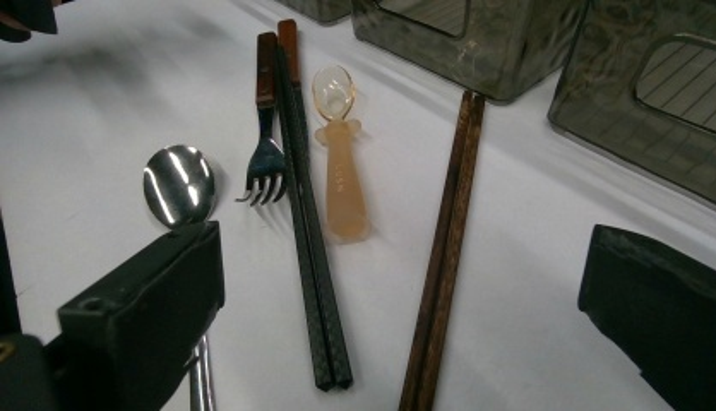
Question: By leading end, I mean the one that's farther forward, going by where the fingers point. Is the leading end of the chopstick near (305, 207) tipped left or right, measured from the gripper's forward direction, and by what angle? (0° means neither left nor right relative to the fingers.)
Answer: 14 degrees left

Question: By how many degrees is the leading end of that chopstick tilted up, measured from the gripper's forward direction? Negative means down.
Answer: 32

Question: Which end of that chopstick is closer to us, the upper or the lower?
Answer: lower

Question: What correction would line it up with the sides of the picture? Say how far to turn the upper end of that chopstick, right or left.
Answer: turn it 8 degrees right

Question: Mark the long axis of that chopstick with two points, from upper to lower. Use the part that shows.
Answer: (278, 21) and (332, 391)

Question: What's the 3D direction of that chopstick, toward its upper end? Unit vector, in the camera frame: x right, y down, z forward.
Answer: [-0.20, -0.75, 0.63]

